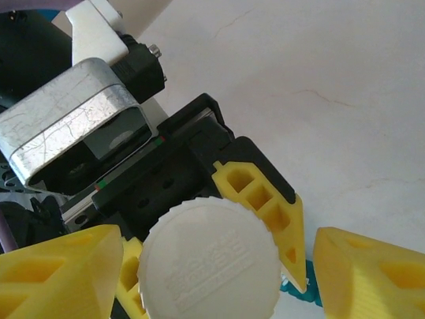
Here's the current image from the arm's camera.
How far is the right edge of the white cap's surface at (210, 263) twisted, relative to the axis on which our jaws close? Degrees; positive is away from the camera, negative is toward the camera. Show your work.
Normal (right, down, forward): (0.01, -0.20, -0.98)
Line between the fingertips: (1.00, 0.01, -0.01)
Result: 1
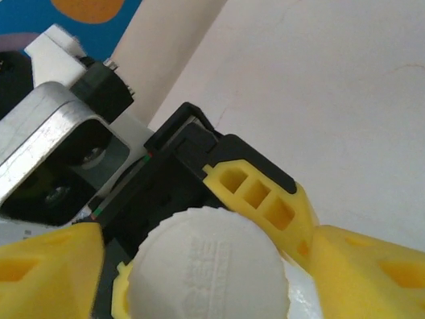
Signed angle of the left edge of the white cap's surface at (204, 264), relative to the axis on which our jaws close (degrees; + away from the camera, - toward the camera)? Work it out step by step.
Normal (right, down, forward): (-0.10, -0.36, -0.93)
Line between the fingertips: (1.00, 0.00, 0.02)
Result: 7
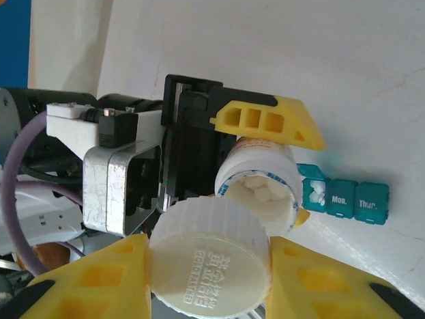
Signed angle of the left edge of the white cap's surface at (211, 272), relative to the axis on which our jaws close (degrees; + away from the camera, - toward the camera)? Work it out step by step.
Normal (right, down, forward): (-0.09, 0.39, -0.92)
Line between the fingertips: (1.00, 0.01, 0.01)
Result: 6
